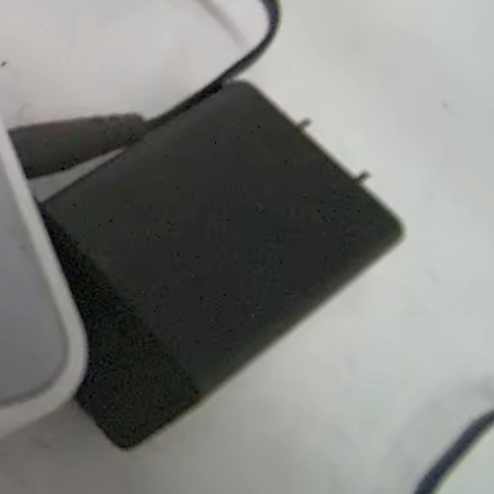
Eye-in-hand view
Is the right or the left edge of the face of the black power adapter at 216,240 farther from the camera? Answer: the right edge
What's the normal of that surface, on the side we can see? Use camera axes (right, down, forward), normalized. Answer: (0.55, -0.44, -0.71)
